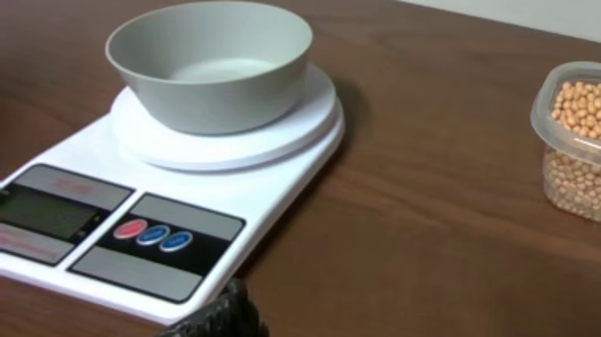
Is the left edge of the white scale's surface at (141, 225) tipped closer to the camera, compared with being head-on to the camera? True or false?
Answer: false
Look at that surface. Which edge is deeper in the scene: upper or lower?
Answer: upper
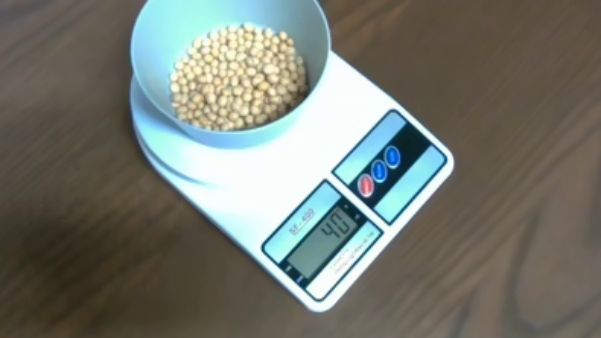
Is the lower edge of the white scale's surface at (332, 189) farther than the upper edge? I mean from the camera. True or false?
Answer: false
